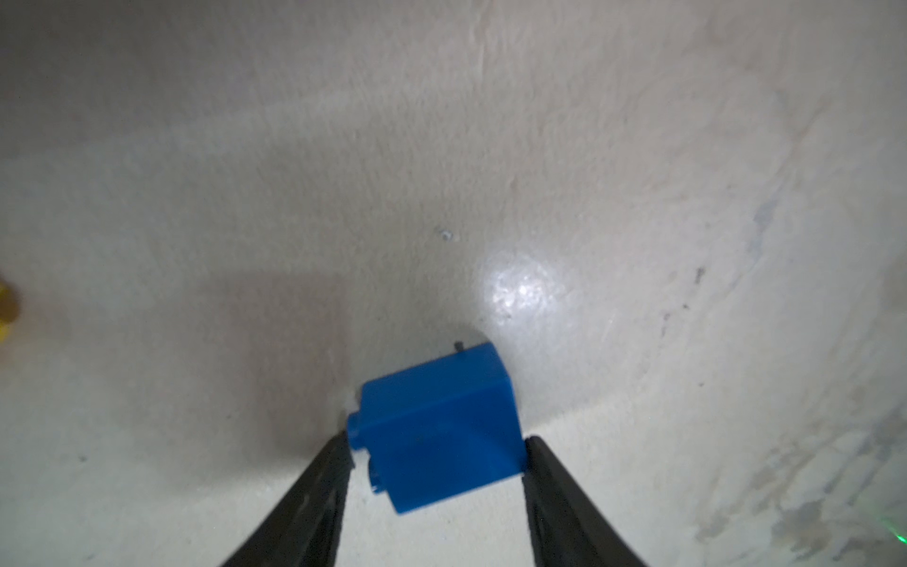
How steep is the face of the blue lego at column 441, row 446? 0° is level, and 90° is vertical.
5°
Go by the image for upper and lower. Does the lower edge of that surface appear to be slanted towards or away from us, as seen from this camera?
away from us
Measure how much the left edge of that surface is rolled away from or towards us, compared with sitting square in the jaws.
towards us by 4°
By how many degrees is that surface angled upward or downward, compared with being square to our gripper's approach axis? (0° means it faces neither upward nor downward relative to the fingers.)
upward by 9°
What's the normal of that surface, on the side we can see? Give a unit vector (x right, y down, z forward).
(0.13, 0.32, -0.94)
